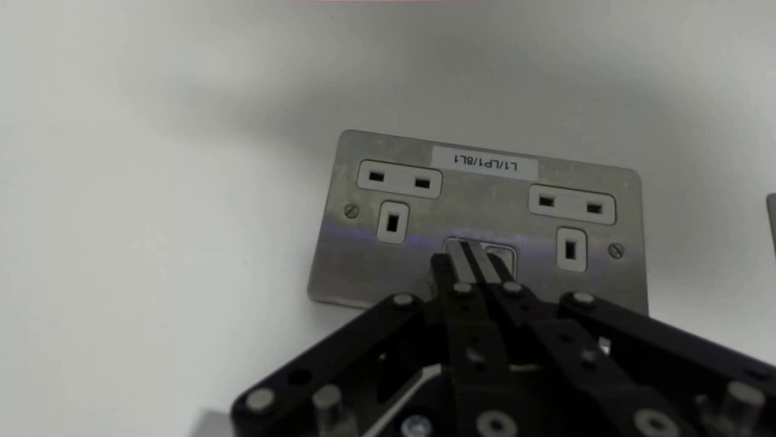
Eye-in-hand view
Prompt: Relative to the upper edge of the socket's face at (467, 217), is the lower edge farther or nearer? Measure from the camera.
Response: nearer

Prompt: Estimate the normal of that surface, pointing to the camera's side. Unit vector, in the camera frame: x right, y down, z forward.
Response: x=0.01, y=-0.35, z=-0.94

